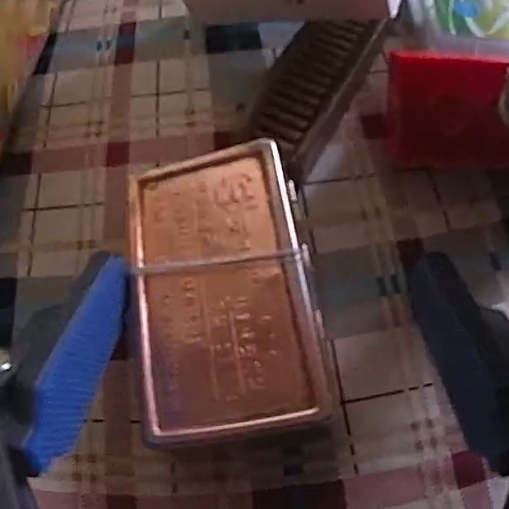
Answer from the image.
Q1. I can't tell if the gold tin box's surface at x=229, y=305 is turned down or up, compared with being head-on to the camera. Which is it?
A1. Up.

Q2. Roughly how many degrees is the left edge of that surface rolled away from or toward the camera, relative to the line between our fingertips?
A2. Away from the camera by 5 degrees.

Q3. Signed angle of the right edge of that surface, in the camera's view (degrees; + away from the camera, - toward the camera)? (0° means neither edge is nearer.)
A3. -9

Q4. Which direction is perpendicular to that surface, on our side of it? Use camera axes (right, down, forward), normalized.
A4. (-0.10, -0.40, -0.91)

